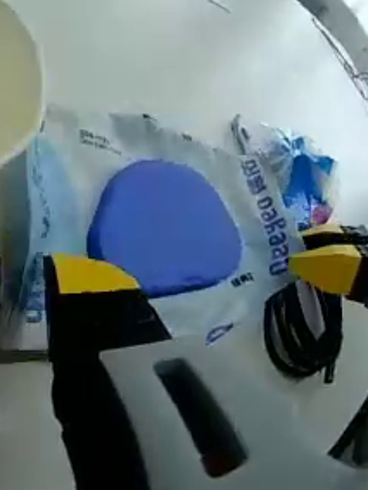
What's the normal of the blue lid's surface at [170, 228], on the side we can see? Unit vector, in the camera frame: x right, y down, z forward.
(0.71, -0.27, -0.65)
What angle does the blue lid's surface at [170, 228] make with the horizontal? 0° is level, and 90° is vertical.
1°
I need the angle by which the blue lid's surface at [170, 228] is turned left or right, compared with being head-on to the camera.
46° right
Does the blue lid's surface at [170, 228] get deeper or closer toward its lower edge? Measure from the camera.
Closer
